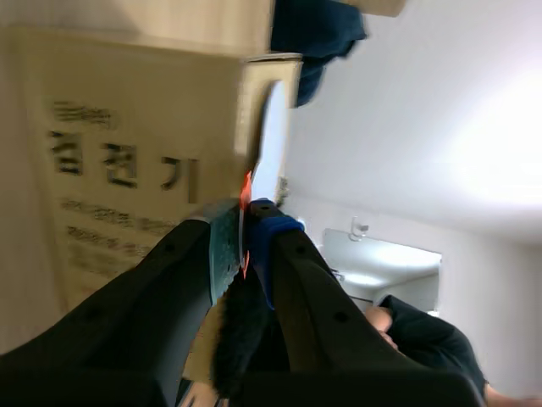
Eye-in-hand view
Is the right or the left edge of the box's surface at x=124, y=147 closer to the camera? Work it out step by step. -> Normal (right, down, forward): x=-0.26, y=0.40, z=-0.88
Result: the right edge
